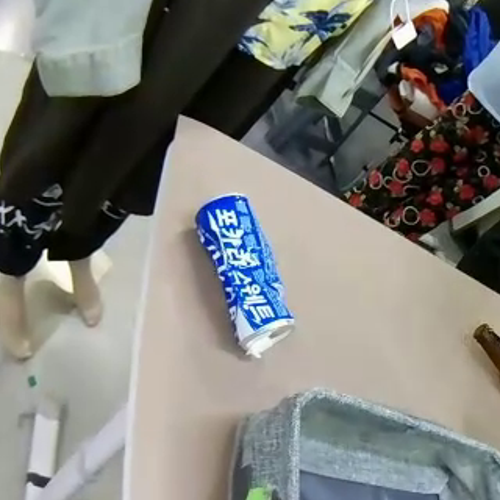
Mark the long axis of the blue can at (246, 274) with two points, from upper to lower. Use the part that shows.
(224, 195) and (270, 353)
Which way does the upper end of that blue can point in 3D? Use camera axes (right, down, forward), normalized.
x=-0.27, y=-0.89, z=0.38
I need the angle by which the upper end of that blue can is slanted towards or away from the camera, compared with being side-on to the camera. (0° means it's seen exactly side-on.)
away from the camera by 20°
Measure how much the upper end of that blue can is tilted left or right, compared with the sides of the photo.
left by 16°
